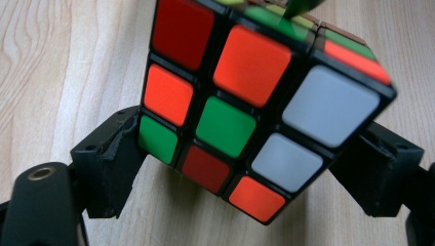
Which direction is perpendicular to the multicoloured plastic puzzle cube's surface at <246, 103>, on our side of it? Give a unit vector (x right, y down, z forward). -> (-0.40, 0.47, -0.79)
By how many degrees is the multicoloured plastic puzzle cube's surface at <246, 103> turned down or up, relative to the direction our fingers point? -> 13° down
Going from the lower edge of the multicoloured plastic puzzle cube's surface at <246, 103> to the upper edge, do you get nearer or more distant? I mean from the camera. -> nearer
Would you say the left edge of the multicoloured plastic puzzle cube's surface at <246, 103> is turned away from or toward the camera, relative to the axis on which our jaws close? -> away
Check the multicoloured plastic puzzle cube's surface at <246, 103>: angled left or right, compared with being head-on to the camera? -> left
